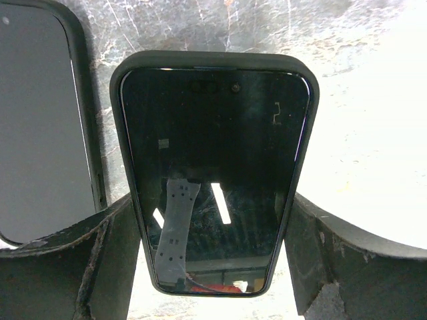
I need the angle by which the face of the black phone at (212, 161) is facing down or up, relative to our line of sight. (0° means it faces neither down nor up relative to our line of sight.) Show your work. Normal (right, down, forward): [-0.02, 0.53, -0.85]
Result: 33 degrees down.
